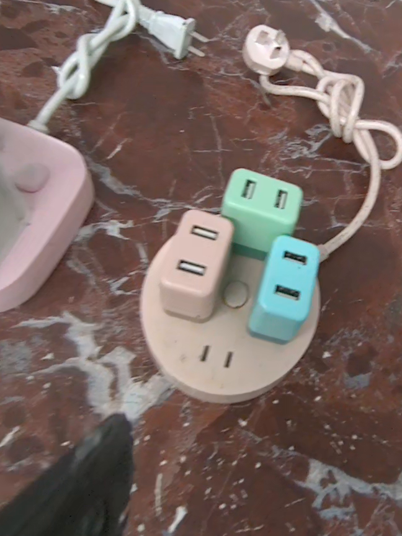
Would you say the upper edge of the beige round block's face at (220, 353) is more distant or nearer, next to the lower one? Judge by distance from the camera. More distant
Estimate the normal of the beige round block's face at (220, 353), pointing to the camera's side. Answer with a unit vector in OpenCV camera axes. (-0.01, -0.35, -0.94)
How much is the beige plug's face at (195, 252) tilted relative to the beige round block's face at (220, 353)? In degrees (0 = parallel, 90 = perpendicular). 2°
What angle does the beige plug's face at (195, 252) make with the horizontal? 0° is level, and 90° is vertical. 2°
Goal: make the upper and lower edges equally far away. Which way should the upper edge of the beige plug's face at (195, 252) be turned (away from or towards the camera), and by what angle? Turn it towards the camera by 23°
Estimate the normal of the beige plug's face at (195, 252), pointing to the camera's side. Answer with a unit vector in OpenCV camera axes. (-0.03, -0.37, -0.93)
